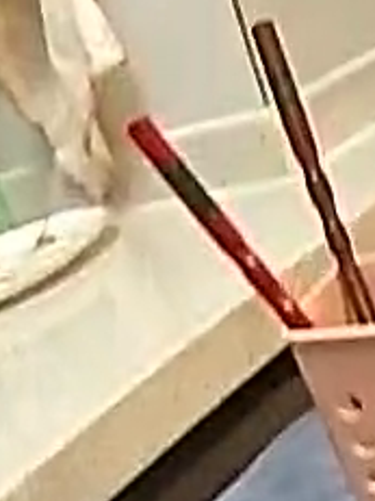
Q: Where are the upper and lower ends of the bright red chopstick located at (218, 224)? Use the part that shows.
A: (131, 117) and (306, 330)
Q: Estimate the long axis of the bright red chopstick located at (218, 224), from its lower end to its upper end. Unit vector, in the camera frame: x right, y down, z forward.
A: (-0.65, -0.75, -0.10)
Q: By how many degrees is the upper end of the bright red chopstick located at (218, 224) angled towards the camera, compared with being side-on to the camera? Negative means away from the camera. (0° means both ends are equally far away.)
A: 6
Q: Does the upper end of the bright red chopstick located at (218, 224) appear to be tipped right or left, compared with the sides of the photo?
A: Left.
